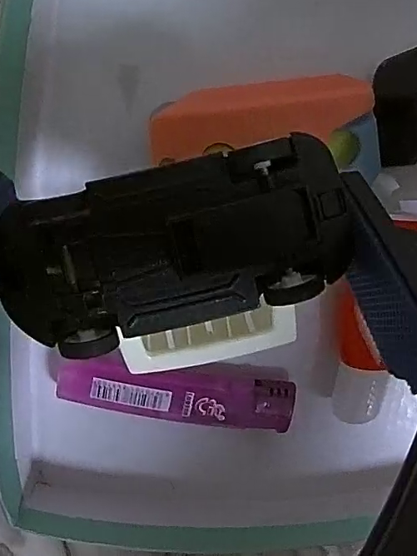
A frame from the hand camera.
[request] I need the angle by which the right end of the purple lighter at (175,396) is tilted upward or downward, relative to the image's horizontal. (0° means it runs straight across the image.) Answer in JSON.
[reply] {"direction": "down", "degrees": 7}
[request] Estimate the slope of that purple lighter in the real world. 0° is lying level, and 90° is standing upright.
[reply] 0°
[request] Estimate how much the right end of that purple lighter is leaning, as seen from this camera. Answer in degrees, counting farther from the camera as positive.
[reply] 3
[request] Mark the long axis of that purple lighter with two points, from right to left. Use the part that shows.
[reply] (294,404) and (58,376)
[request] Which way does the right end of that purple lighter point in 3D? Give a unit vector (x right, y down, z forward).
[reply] [0.99, 0.12, 0.08]
